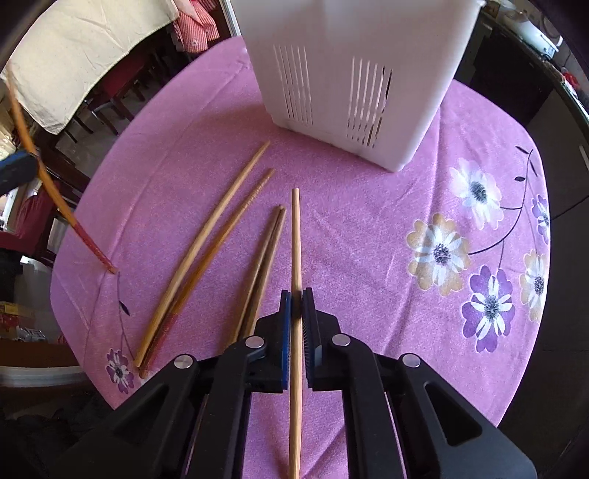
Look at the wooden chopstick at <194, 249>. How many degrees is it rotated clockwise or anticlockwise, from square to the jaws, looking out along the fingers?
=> 33 degrees clockwise
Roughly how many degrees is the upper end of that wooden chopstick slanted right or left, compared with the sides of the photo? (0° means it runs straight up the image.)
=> 30 degrees right
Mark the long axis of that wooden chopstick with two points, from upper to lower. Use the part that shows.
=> <269, 141> and <136, 366>
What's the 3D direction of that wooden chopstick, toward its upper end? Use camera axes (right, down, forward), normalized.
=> x=0.49, y=-0.84, z=0.21
